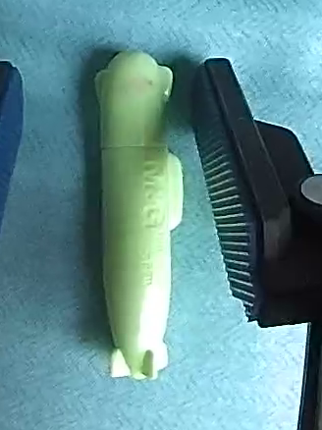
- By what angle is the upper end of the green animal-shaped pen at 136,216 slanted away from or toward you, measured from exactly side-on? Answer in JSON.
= {"direction": "toward", "degrees": 5}
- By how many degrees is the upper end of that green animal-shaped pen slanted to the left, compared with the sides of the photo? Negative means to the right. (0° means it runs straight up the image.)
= 1
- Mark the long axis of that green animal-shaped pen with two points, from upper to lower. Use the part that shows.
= 131,51 and 139,378
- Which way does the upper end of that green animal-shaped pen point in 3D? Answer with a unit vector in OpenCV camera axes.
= (-0.04, -1.00, -0.07)
